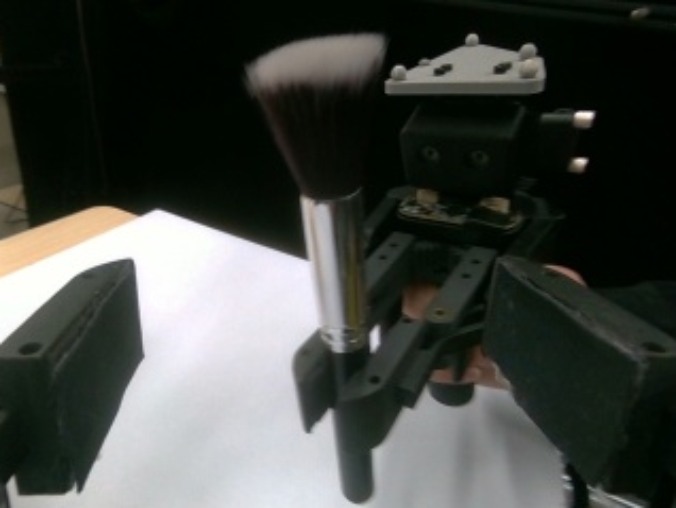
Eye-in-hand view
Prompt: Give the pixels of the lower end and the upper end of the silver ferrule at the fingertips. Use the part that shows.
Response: <348, 351> and <331, 193>

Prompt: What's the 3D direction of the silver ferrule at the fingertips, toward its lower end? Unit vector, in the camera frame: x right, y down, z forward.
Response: [0.08, 0.81, 0.59]

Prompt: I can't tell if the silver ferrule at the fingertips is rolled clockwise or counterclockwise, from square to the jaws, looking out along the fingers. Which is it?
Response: counterclockwise

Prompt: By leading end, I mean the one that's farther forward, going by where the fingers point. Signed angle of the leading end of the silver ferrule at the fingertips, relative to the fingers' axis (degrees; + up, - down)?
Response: -72

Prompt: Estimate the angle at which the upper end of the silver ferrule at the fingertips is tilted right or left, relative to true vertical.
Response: left by 15 degrees

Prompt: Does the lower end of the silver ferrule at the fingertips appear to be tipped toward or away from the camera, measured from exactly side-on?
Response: away

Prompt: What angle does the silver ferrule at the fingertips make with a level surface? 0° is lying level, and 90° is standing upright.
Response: 71 degrees

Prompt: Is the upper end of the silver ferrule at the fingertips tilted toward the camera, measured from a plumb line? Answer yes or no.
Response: yes

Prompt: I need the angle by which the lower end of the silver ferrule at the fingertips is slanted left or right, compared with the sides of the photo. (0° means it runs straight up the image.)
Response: right by 6 degrees

